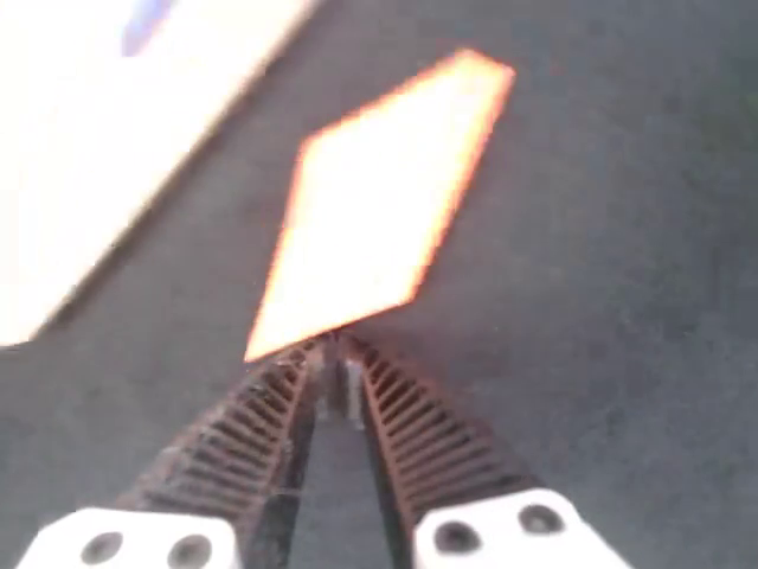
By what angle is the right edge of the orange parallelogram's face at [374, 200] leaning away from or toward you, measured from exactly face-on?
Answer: Away by 2°
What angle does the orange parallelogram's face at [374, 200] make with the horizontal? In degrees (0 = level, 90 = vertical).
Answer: 0°
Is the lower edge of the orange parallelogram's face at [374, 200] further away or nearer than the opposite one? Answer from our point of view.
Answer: Further away
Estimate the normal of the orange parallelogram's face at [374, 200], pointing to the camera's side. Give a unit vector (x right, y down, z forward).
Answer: [0.05, 0.39, -0.92]
